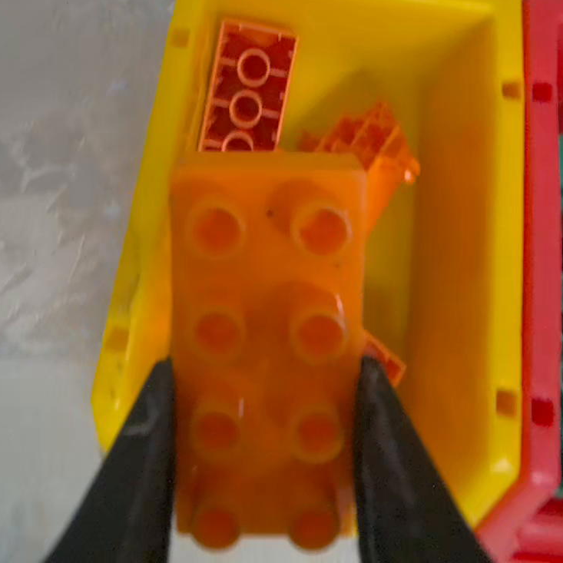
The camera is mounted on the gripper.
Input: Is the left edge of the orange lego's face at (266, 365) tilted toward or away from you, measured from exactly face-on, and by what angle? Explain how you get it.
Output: Normal (right, down, forward): [0.06, 0.38, -0.92]
Result: 2 degrees toward
